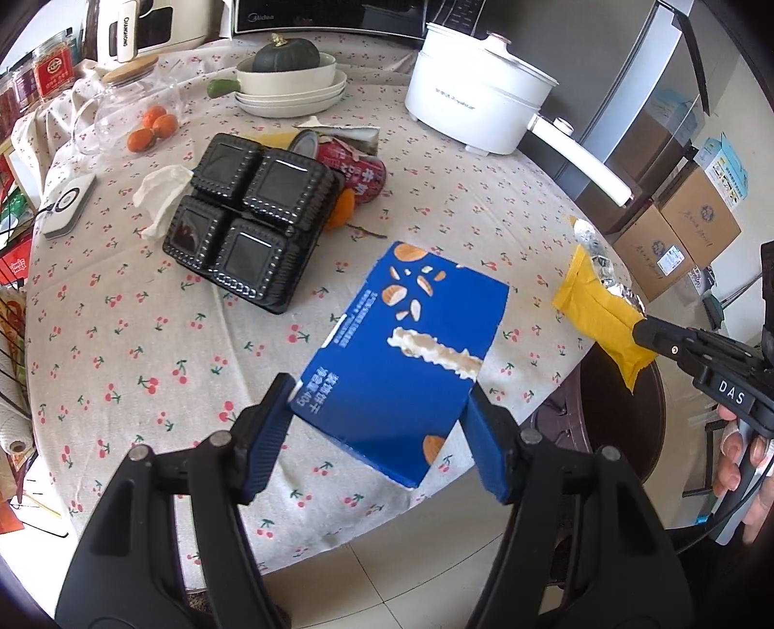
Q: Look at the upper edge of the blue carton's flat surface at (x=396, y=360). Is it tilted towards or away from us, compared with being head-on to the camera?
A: away
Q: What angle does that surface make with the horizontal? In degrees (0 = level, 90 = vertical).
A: 15 deg
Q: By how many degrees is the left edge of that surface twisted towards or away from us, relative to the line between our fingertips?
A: 3 deg away
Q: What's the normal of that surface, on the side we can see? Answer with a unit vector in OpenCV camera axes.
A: (-0.01, -0.46, -0.89)
